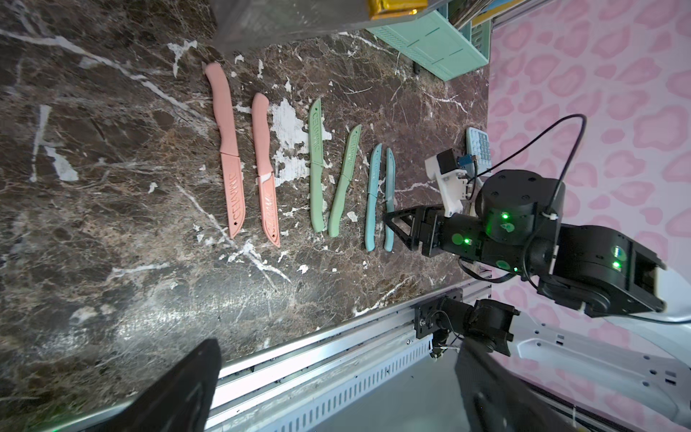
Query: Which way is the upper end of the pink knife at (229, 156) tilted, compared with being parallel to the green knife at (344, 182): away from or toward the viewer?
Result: toward
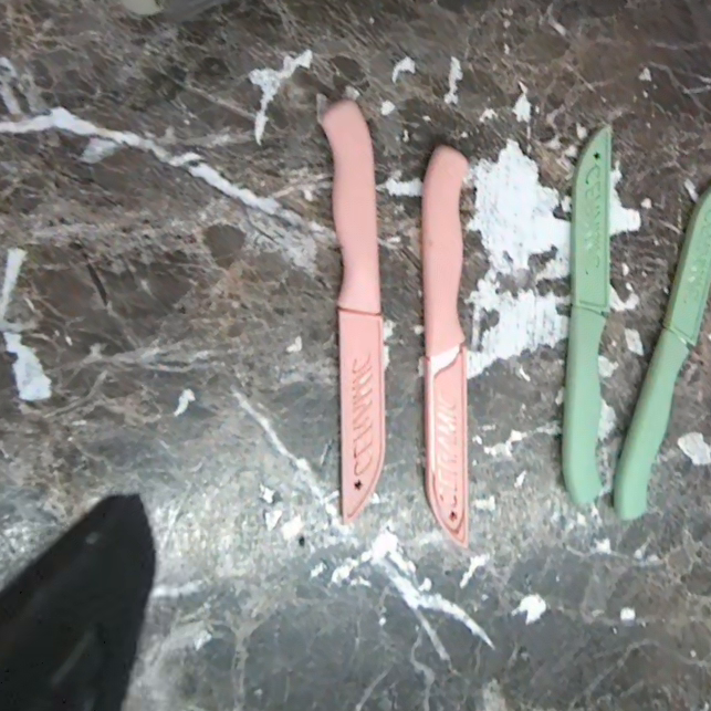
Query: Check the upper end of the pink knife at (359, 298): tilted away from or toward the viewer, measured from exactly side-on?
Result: toward
